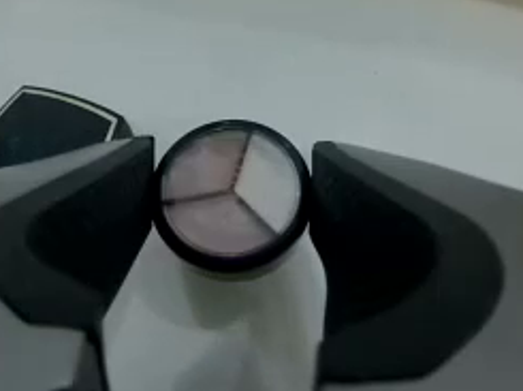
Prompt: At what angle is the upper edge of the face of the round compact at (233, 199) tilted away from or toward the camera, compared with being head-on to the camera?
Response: Away by 7°

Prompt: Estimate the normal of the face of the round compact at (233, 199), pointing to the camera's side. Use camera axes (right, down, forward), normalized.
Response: [0.09, -0.14, -0.99]

